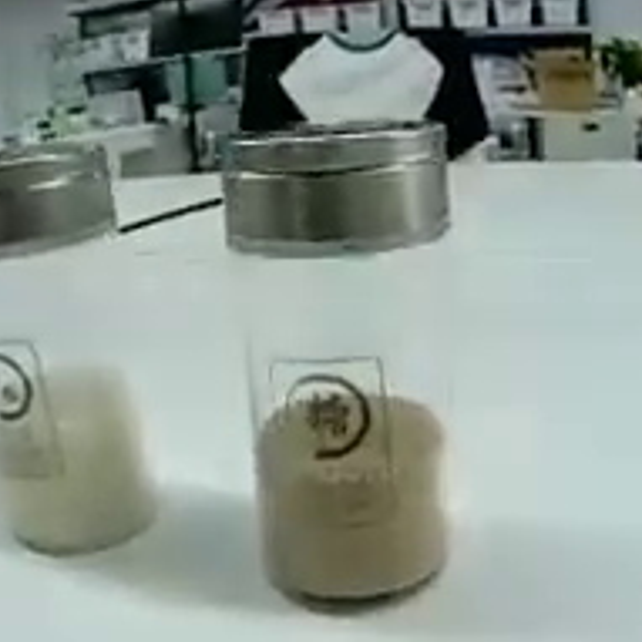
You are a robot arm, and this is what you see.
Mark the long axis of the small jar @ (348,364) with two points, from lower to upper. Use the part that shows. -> (351,603) and (338,125)
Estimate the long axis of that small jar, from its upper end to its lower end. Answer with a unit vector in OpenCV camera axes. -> x=0.04, y=0.94, z=0.33
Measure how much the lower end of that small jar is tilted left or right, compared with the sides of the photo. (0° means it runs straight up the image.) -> Right by 2 degrees
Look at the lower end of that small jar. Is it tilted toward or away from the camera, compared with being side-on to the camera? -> Away
